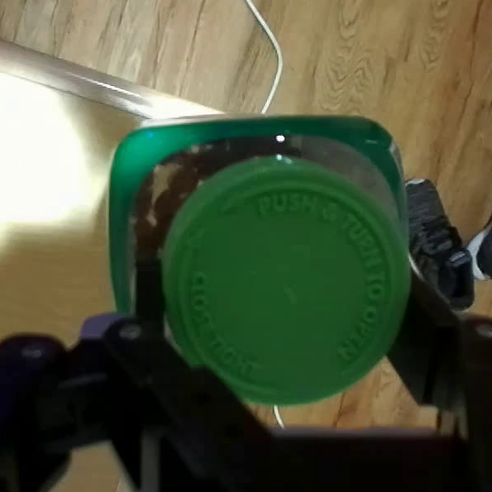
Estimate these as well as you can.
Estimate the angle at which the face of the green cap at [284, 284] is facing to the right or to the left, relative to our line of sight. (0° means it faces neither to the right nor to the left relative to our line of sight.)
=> 12° right
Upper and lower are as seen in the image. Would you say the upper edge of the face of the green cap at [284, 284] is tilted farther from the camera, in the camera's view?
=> no
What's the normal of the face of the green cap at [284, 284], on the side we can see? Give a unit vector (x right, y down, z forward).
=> (0.14, 0.20, -0.97)
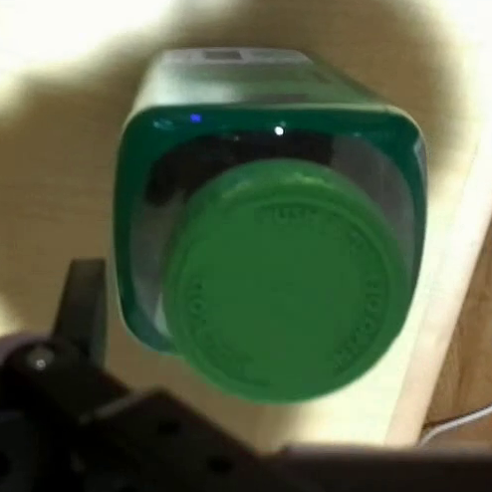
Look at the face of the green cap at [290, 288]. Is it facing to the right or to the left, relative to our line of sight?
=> right
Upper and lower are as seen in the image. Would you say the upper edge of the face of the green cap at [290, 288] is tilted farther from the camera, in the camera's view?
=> no
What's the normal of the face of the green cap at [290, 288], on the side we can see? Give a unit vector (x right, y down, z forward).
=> (0.12, 0.35, -0.93)
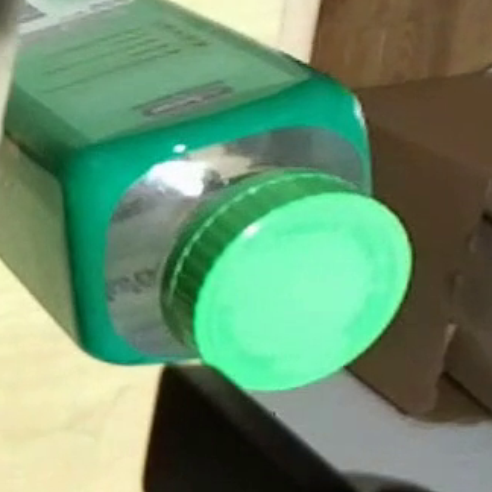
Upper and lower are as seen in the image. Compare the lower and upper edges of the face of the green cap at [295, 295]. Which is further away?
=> lower
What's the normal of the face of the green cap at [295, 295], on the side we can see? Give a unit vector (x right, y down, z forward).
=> (0.52, 0.37, -0.77)
